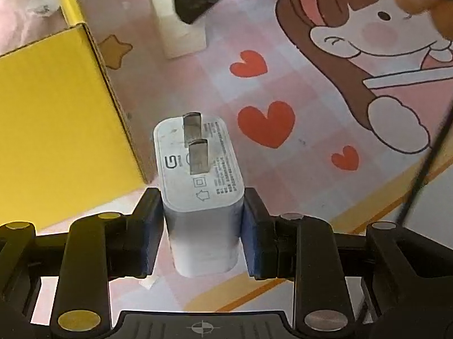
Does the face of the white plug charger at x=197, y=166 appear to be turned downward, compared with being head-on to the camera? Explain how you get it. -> Normal (right, down, forward): [0.01, -0.61, -0.80]
Result: Nope
